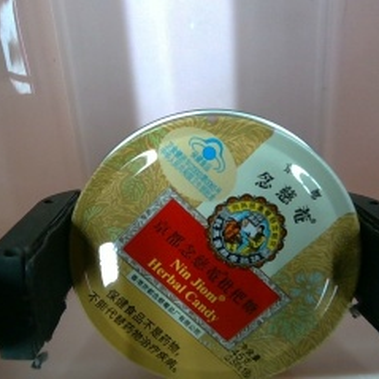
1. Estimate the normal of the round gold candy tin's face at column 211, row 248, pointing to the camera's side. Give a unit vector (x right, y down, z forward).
x=-0.02, y=0.23, z=-0.97
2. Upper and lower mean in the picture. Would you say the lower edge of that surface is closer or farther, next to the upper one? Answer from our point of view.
Farther.
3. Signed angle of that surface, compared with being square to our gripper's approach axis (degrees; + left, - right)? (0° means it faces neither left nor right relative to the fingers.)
4
